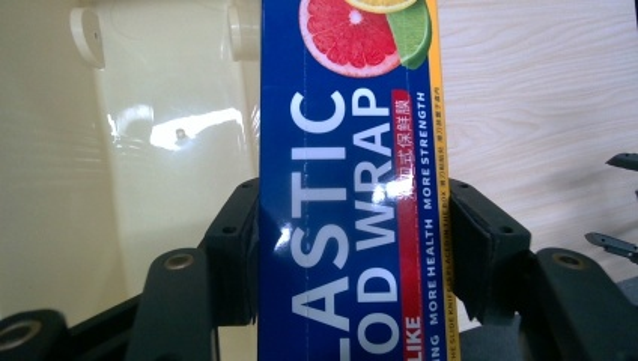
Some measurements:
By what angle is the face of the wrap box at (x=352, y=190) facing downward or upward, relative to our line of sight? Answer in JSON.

{"direction": "up", "degrees": 6}

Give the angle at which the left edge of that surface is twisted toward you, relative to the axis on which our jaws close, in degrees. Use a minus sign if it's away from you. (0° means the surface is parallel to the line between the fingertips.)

3

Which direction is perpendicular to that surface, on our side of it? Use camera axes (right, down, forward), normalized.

[0.06, -0.14, -0.99]

